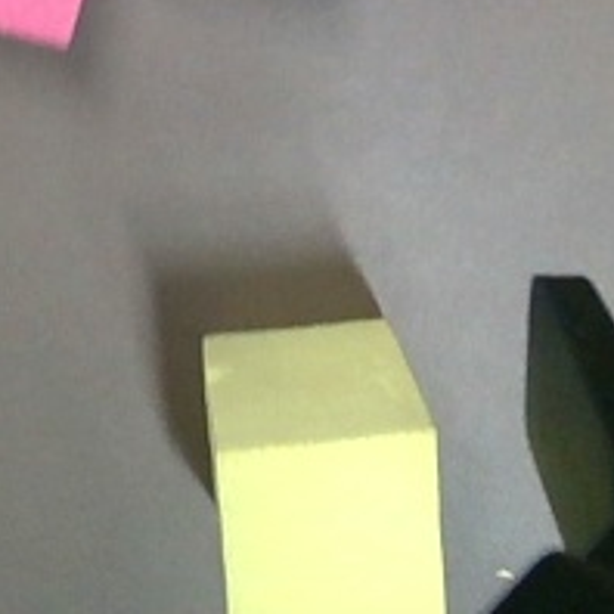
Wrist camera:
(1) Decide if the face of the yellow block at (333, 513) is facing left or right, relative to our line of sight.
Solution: right
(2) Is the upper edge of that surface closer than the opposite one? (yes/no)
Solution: yes
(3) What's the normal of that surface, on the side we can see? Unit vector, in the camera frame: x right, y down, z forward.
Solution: x=0.12, y=0.39, z=-0.91
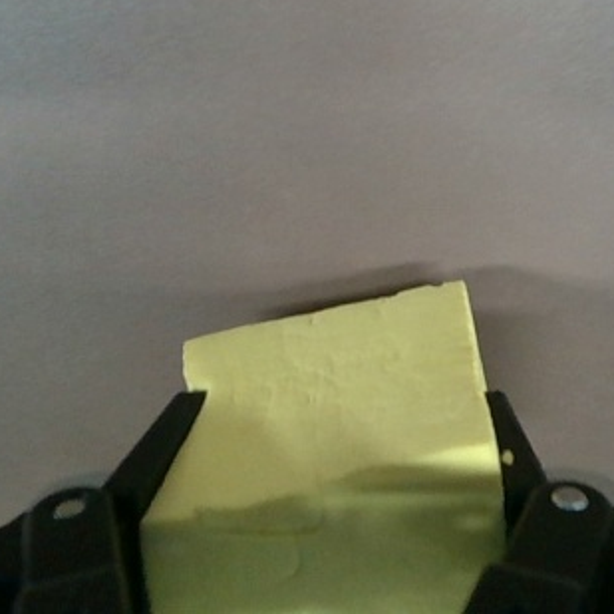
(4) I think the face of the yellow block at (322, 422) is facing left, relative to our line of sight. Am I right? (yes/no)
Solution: yes
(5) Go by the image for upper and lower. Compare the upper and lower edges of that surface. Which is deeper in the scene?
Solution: upper
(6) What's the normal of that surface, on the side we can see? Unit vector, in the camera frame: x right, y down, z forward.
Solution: x=-0.20, y=-0.82, z=-0.53
